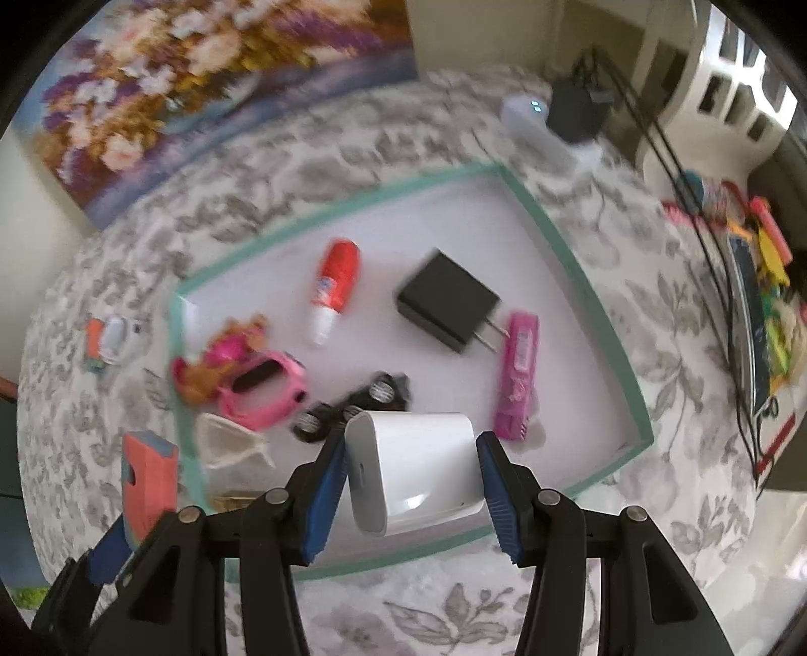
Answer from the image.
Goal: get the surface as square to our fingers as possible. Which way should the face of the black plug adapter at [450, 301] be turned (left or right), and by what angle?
turn it 2° right
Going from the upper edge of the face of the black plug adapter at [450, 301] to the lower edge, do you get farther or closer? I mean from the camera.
closer
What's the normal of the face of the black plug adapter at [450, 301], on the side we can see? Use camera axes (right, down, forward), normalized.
(-0.04, -0.29, -0.96)
